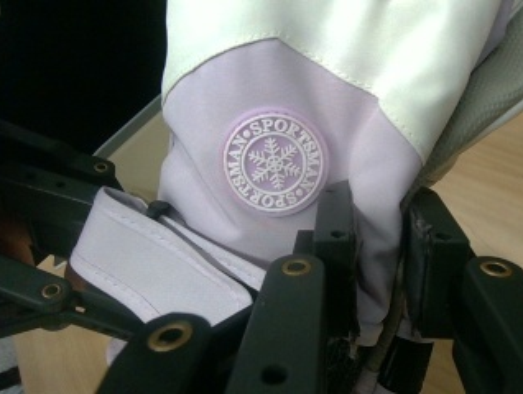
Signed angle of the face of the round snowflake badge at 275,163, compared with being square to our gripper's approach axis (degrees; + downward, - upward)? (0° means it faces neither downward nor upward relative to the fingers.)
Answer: -4
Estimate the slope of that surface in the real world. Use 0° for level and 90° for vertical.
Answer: 53 degrees.
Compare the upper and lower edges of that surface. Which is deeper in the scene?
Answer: Lower.
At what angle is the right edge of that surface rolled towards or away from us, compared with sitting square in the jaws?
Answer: 1 degree away.
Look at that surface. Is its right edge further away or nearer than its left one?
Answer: Nearer.
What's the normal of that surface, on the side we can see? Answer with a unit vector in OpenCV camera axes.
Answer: [-0.19, 0.24, -0.95]
